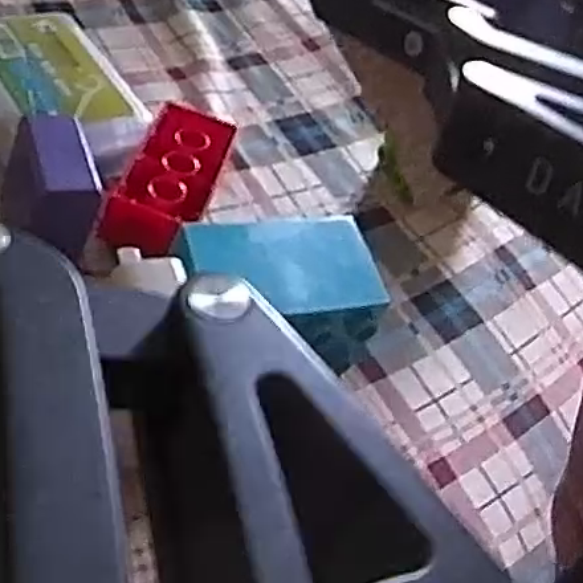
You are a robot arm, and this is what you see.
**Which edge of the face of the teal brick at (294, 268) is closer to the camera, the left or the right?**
Left

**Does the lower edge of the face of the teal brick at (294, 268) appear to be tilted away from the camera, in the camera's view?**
Nope

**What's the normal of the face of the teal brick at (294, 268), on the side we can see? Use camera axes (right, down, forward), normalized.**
x=0.38, y=-0.66, z=-0.65

